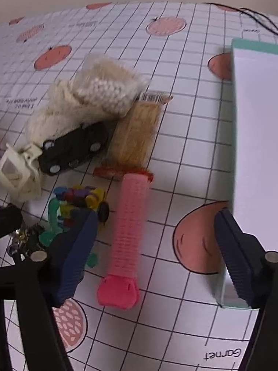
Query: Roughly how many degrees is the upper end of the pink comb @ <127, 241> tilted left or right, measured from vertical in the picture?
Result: 8 degrees right
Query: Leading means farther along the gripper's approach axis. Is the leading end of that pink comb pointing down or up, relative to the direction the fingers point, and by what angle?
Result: 42 degrees up
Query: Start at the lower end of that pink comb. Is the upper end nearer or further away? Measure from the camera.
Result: Further away
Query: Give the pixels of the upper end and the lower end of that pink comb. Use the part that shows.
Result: <137, 173> and <118, 308>
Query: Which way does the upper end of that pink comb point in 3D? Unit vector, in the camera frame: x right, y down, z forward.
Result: (0.13, -0.91, 0.40)
